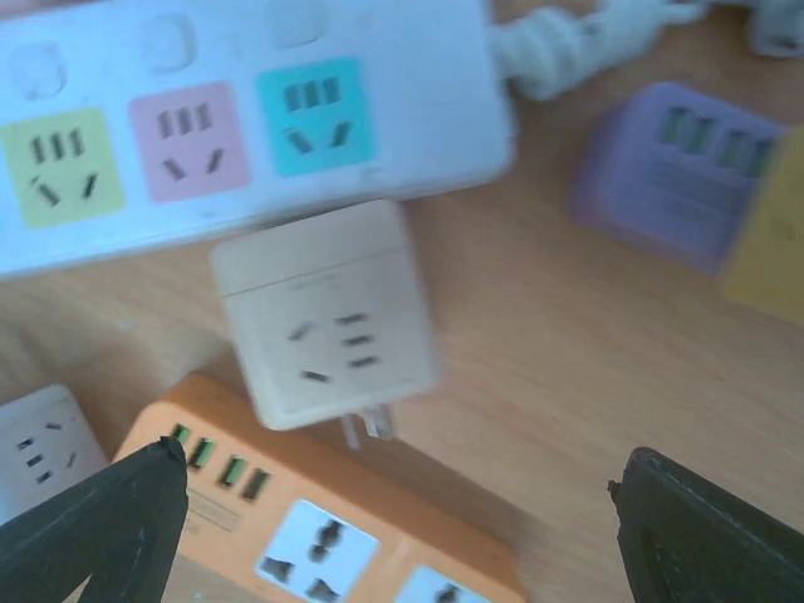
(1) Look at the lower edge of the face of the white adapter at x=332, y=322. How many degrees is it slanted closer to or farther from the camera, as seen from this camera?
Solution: Farther by 9°
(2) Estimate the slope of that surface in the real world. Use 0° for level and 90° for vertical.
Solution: 1°
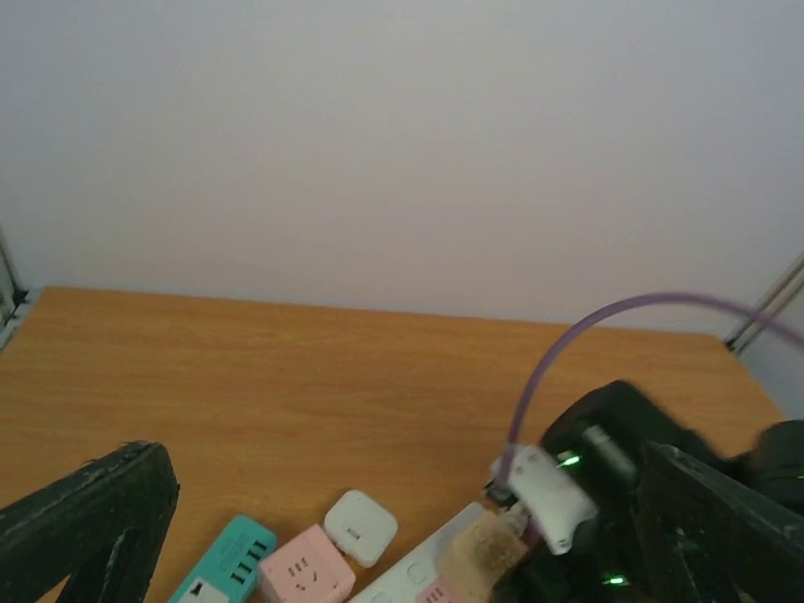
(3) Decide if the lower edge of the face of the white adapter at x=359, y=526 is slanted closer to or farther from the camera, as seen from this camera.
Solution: Closer
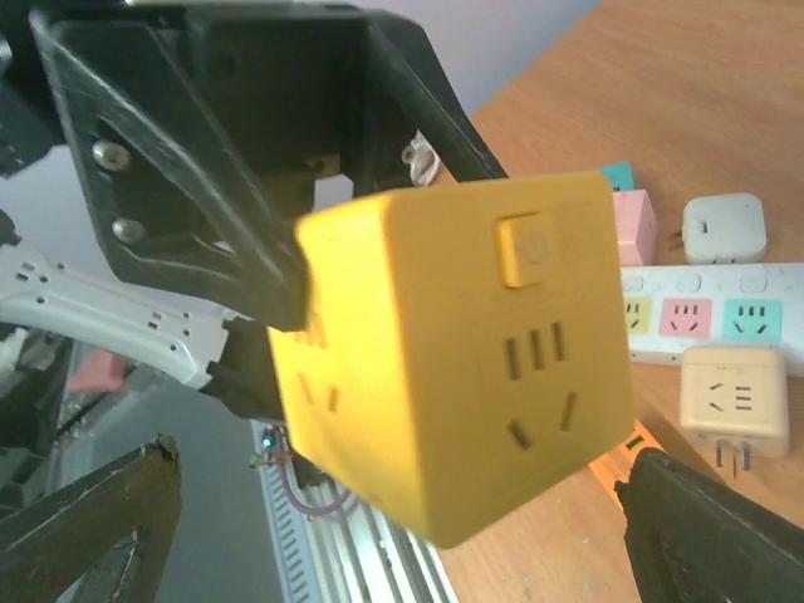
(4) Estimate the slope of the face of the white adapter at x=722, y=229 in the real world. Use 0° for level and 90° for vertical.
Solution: 2°
